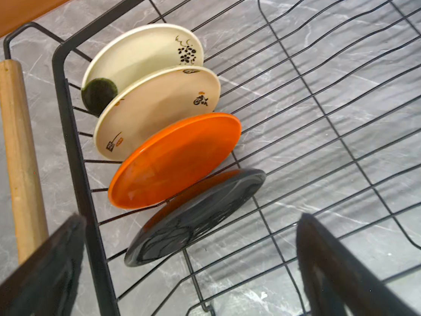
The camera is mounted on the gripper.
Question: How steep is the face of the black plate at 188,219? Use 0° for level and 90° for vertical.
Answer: 80°

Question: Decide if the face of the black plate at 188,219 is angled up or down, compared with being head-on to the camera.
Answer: Down

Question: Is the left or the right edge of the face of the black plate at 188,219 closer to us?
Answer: Left

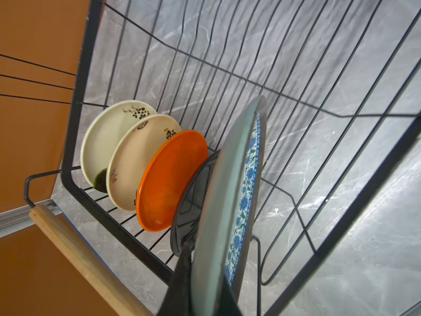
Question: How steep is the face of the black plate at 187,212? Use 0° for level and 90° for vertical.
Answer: 77°

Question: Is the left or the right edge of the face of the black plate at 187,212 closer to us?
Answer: Left

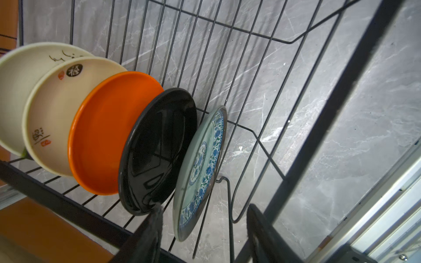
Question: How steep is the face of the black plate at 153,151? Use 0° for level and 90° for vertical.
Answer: 81°

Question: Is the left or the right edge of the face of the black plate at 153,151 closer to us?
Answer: Left

